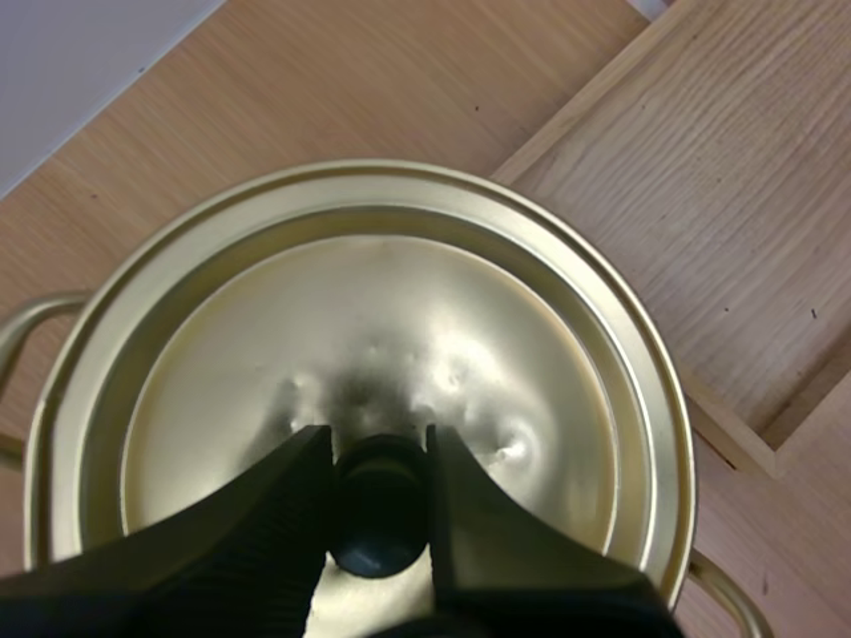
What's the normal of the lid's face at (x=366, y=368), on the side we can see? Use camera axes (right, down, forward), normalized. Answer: x=0.04, y=-0.02, z=-1.00
